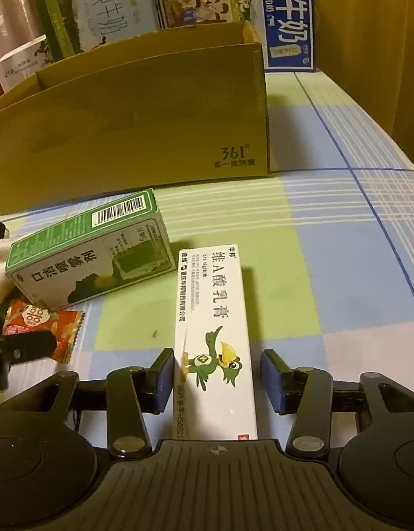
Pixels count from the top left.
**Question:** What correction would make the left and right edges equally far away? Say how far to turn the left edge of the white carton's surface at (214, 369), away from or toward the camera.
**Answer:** Turn it toward the camera by 6 degrees

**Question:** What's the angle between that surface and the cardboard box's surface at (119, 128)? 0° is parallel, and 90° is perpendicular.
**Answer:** 85 degrees

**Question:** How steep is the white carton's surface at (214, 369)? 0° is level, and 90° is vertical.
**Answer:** 4 degrees

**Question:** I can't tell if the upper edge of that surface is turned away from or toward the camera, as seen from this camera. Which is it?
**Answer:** Away

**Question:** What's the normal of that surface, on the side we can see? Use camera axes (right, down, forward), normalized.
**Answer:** x=-0.11, y=-0.68, z=-0.73

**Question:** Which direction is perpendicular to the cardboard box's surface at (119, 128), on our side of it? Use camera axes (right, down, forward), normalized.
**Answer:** x=-0.05, y=0.80, z=-0.60

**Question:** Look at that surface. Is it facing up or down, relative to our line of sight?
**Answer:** Down

